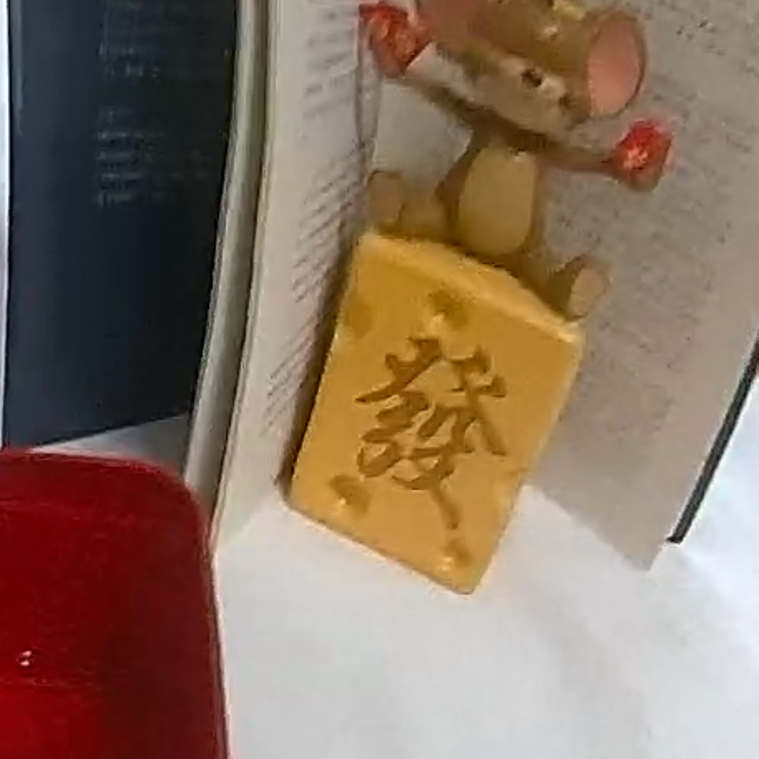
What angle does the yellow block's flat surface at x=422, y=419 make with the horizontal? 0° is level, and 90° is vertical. 84°
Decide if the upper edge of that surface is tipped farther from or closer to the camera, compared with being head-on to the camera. closer
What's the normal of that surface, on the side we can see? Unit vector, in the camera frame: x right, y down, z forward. [-0.14, 0.36, -0.92]
